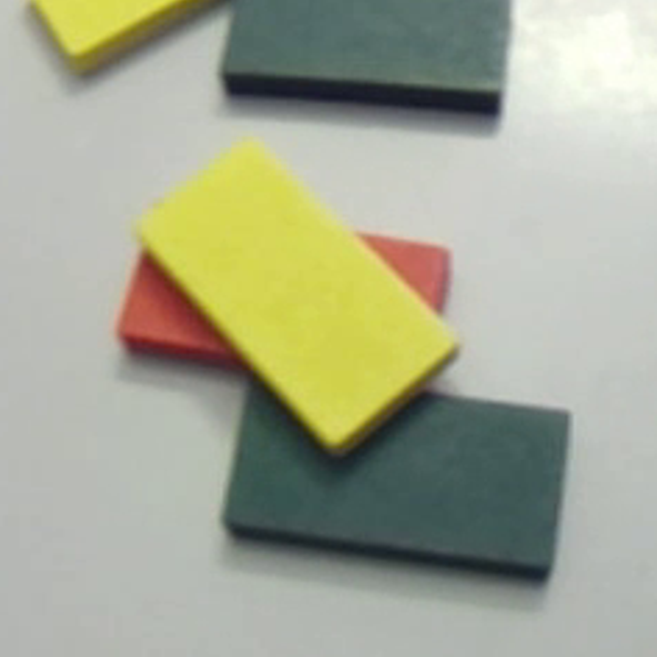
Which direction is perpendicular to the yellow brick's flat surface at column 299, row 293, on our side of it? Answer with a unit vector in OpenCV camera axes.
(-0.07, -0.39, -0.92)
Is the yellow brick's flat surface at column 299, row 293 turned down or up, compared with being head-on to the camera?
Up
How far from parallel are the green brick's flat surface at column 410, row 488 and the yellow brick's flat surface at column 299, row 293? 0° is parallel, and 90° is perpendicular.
1°
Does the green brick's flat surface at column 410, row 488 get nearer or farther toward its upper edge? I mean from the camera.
Farther
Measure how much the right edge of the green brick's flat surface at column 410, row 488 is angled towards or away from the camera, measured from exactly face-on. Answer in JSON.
{"direction": "none", "degrees": 0}
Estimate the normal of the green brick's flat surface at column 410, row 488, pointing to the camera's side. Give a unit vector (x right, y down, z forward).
(-0.07, -0.38, -0.92)
